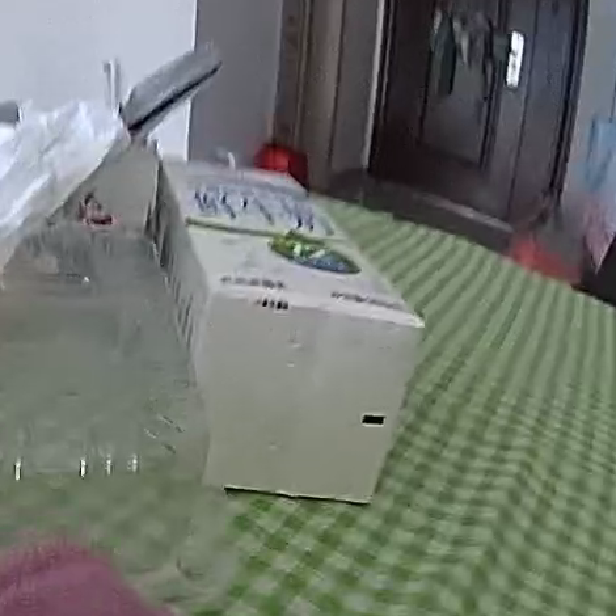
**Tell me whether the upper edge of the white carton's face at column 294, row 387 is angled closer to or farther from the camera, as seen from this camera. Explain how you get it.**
Normal (right, down, forward): x=0.25, y=0.31, z=-0.92
Result: Closer.

